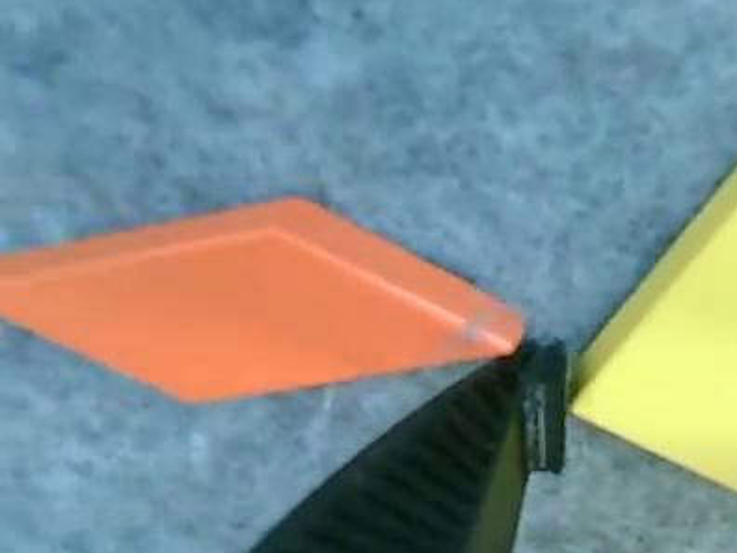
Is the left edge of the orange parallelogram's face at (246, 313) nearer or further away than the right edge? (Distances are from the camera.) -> Further away.
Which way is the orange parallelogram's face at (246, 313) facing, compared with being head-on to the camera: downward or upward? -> Down.
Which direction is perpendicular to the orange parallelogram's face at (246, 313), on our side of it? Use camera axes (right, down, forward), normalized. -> x=-0.24, y=0.63, z=-0.74
